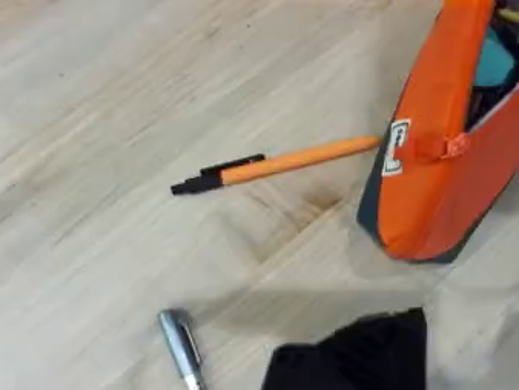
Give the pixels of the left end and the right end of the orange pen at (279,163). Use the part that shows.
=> (170,187) and (380,140)
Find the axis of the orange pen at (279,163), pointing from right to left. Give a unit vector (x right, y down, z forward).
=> [-0.97, 0.25, 0.03]
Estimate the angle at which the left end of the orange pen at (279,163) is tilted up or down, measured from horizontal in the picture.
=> 12° down
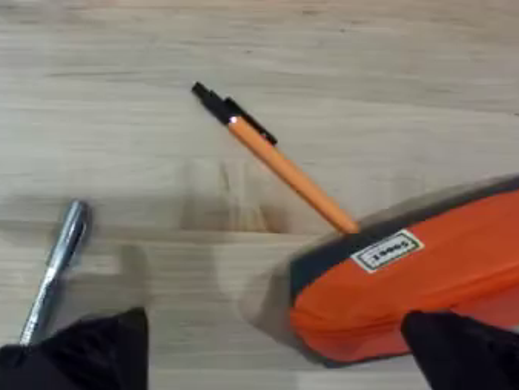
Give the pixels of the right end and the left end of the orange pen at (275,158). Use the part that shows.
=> (355,233) and (195,83)
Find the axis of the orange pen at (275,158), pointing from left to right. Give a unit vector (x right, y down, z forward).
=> [0.72, 0.68, 0.13]
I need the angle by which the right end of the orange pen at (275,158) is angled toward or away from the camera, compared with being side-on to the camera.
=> 7° away from the camera
